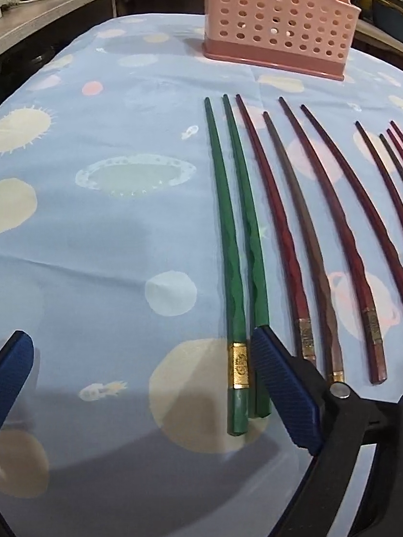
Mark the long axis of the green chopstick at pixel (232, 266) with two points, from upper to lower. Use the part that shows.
(206, 98) and (237, 435)

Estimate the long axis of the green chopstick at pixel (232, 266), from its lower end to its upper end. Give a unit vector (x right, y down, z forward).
(-0.03, -0.88, 0.48)

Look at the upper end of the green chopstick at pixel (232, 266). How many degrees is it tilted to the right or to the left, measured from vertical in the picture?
Left by 5°.

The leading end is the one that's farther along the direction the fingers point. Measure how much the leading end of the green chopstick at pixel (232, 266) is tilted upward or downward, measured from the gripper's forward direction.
Up by 42°.

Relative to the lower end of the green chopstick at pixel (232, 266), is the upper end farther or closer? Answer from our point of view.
Farther.

